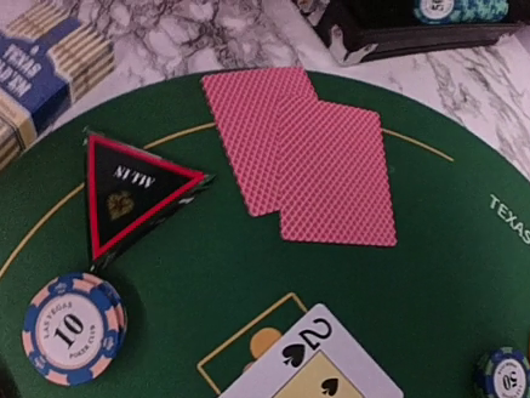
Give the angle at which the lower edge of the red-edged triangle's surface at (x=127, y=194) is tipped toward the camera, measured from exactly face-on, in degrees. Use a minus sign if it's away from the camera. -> 26
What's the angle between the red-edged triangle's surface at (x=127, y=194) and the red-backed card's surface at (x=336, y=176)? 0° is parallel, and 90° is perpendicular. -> 0 deg
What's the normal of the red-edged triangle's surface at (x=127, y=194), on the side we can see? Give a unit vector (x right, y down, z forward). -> [0.24, -0.42, -0.87]
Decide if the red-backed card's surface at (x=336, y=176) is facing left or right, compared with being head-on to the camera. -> right
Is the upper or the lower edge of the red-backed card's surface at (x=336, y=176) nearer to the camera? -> lower
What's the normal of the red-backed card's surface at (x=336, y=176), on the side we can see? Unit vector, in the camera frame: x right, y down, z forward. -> [0.24, -0.43, -0.87]
